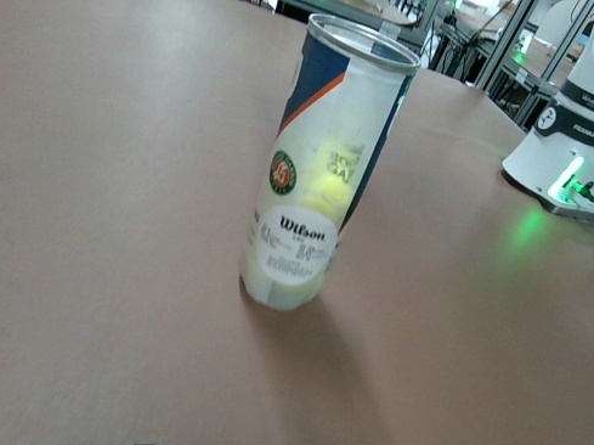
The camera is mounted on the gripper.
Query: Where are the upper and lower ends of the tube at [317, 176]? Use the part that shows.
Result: [369, 28] and [271, 307]
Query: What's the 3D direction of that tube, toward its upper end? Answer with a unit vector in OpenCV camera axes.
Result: (0.29, -0.82, -0.48)
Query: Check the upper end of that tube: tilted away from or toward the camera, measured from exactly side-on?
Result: Toward.
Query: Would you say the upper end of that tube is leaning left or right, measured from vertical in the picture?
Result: Right.
